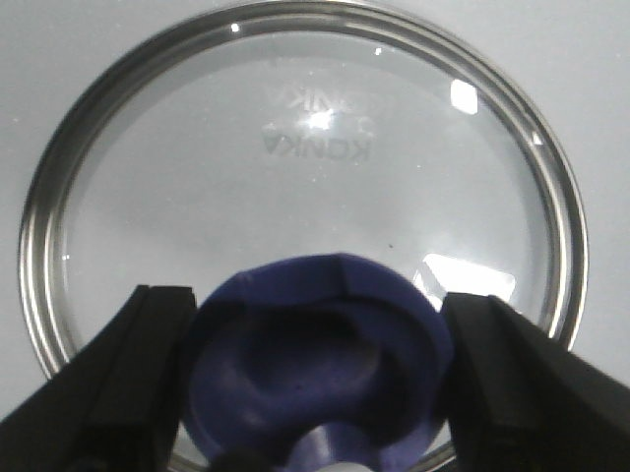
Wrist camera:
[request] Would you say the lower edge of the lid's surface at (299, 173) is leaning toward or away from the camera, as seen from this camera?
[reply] Away.
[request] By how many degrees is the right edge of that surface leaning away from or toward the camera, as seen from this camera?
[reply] 0°.
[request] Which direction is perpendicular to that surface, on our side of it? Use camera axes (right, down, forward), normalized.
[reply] [0.03, 0.27, -0.96]
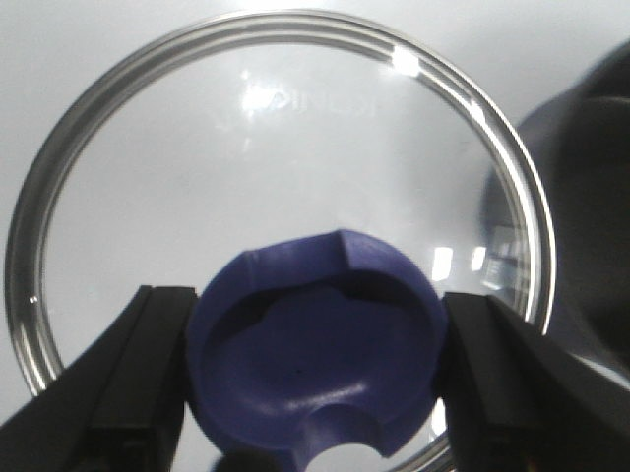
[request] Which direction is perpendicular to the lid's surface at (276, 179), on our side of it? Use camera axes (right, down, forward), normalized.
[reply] [0.03, -0.03, -1.00]
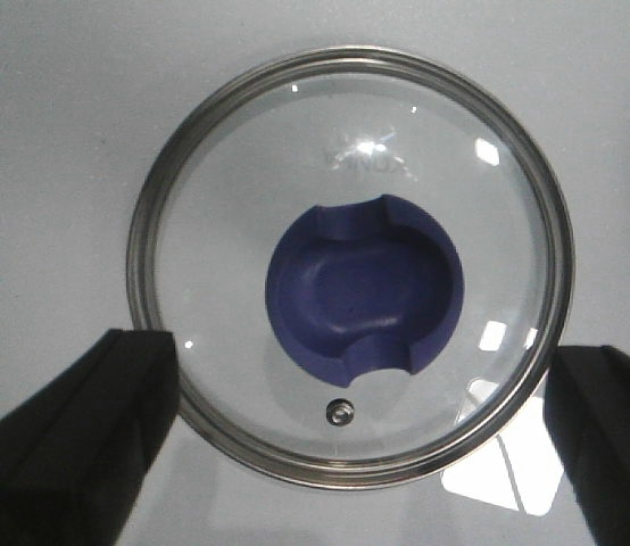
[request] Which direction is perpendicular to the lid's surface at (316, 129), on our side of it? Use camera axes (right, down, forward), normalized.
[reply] [-0.03, 0.10, -0.99]
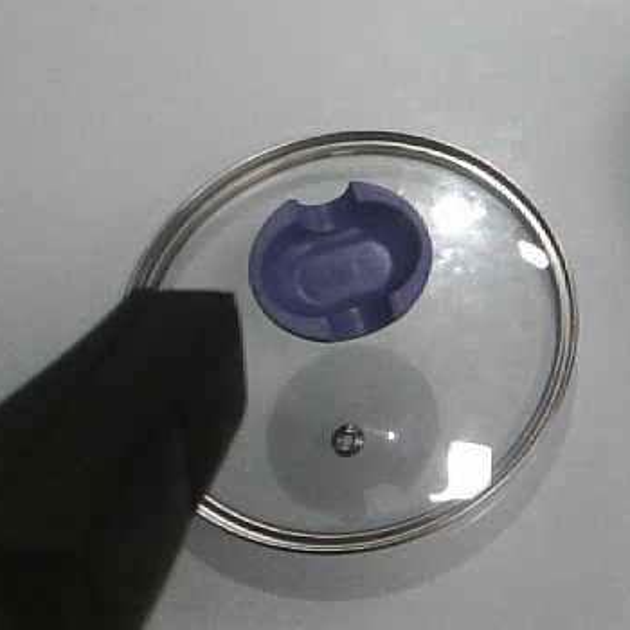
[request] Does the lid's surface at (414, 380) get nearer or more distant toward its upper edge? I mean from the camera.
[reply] More distant.
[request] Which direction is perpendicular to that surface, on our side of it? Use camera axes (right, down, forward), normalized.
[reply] [-0.16, -0.40, -0.90]
